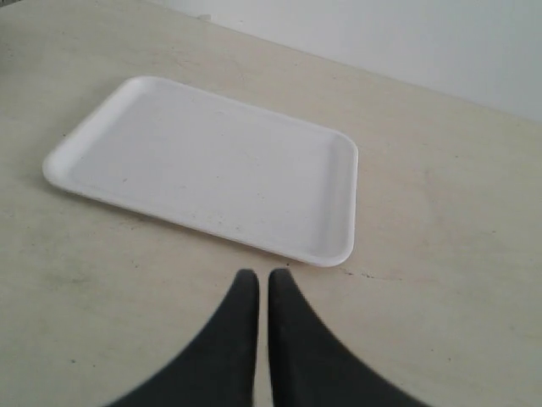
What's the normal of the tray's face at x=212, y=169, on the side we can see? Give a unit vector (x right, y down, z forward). [0.21, -0.70, -0.68]
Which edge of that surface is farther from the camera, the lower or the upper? upper
